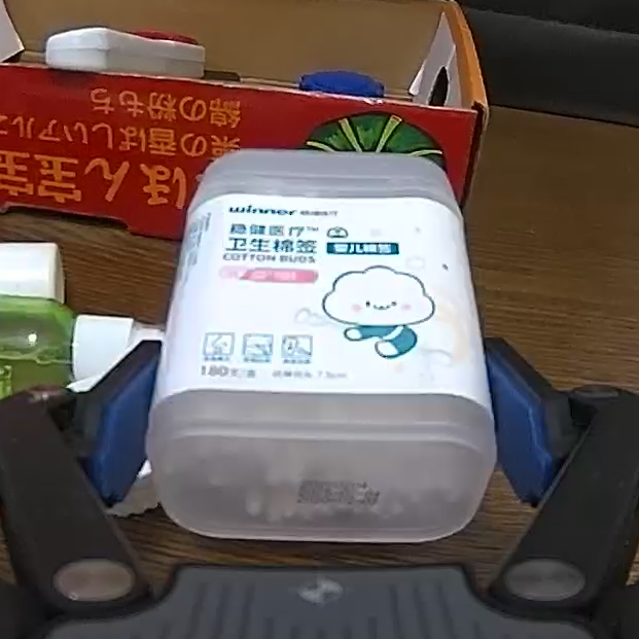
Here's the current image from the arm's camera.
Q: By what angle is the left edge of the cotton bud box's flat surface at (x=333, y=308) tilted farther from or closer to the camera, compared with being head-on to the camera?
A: 2° closer to the camera
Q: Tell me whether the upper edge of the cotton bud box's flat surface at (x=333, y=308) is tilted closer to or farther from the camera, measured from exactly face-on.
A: farther from the camera
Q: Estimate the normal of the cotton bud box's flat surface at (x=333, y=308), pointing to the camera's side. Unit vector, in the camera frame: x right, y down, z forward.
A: [0.01, -0.70, -0.71]
